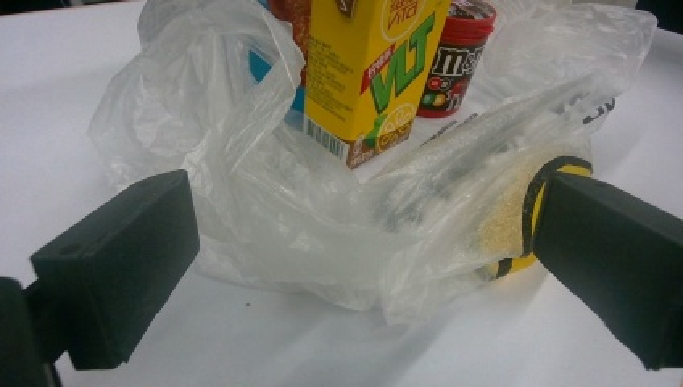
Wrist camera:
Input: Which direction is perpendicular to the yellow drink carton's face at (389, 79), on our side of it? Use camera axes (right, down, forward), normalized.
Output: [0.68, 0.57, -0.47]
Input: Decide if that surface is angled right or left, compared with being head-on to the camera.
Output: right
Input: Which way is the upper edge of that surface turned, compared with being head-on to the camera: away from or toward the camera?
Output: toward the camera
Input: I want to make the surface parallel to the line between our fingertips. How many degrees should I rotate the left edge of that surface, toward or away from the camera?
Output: turn it 43° away from the camera
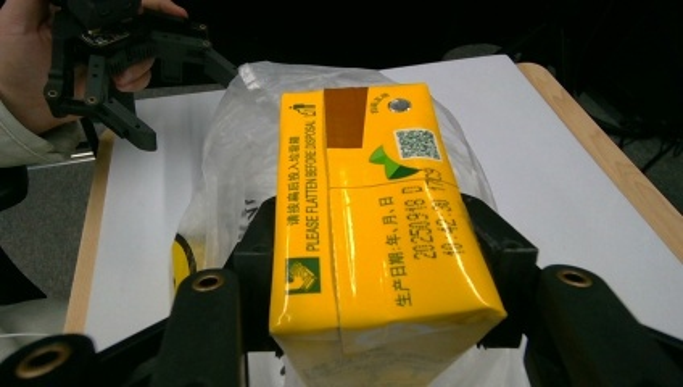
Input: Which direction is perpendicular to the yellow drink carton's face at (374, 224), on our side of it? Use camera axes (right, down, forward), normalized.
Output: [-0.04, -0.57, -0.82]
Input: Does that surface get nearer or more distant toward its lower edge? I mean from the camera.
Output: nearer
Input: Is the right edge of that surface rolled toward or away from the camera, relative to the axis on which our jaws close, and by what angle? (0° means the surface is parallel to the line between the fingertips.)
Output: 3° toward the camera
